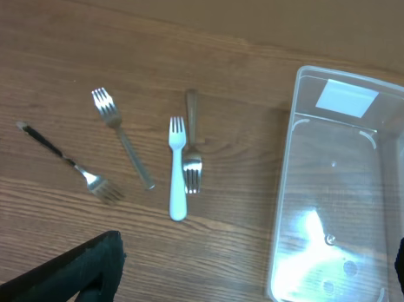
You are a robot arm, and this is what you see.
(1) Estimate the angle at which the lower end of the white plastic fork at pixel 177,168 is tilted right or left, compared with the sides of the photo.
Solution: 1° right
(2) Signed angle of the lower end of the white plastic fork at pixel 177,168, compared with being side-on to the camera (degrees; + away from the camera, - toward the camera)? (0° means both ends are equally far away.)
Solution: -28
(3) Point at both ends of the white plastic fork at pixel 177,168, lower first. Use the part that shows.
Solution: 178,221 and 176,117
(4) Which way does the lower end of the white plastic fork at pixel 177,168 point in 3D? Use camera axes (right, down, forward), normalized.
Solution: [0.06, 0.86, -0.50]
